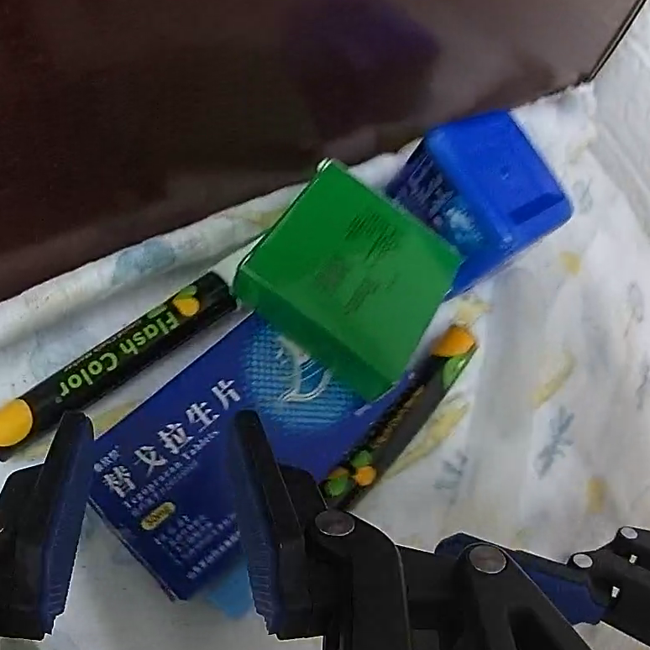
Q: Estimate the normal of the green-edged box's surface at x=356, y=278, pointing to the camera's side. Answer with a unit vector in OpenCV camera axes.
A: [0.34, -0.35, -0.87]
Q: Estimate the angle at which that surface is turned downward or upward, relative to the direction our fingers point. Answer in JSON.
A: {"direction": "up", "degrees": 39}
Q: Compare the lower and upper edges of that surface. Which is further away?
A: the upper edge
